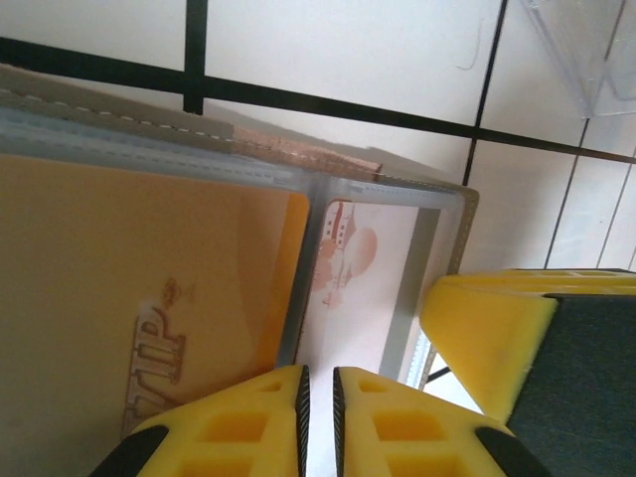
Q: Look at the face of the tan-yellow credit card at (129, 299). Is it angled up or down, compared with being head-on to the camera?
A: Down
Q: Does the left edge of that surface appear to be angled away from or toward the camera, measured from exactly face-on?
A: Toward
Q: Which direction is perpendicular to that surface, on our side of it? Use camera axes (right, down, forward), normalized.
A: [0.62, 0.26, -0.74]
